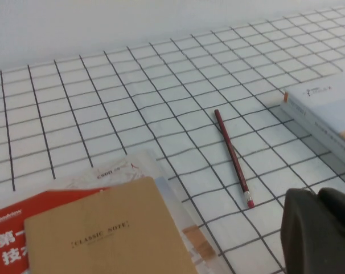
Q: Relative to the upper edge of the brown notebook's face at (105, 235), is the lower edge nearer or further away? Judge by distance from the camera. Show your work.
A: Normal (right, down, forward): (-0.07, -0.74, -0.67)
Result: Nearer.
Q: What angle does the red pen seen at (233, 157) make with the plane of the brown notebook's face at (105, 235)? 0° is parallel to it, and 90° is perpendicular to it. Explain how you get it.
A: Ends: lower (252, 207); upper (216, 109)
Axis, upper to lower (right, down, forward): (0.13, 0.66, -0.74)
Other normal: (-0.07, -0.74, -0.67)
Result: 1°.
